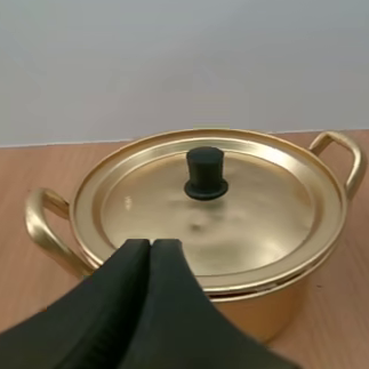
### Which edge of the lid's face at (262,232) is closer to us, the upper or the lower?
lower

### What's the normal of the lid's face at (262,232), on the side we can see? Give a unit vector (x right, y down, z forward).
[-0.02, -0.84, -0.55]

